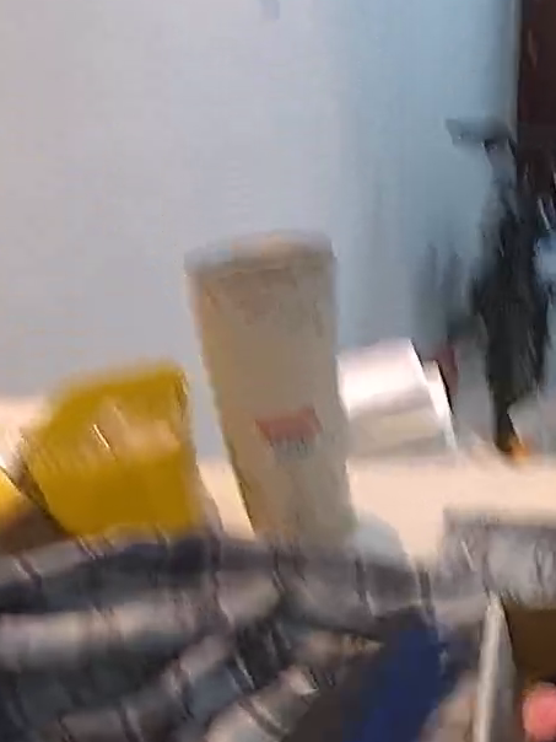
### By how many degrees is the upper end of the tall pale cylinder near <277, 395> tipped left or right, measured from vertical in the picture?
Left by 10°

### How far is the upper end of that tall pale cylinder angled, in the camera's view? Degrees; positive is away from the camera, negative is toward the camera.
-22

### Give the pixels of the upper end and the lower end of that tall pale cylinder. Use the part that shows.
<255, 240> and <309, 548>

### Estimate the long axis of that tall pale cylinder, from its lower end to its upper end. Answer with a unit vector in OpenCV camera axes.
(-0.16, -0.93, -0.34)

